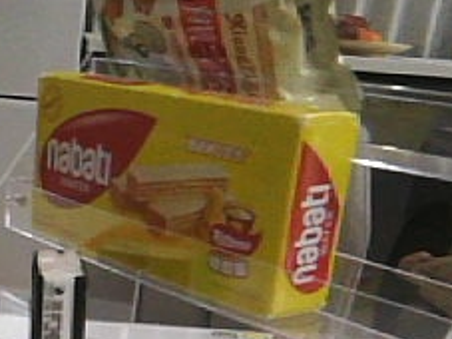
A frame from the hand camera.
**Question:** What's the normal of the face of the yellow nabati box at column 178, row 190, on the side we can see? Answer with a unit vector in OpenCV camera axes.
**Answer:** (-0.70, 0.04, -0.71)

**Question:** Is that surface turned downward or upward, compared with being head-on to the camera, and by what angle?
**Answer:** down by 4°

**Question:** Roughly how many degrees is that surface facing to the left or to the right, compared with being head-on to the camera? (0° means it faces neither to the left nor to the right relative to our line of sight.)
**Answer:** left by 47°

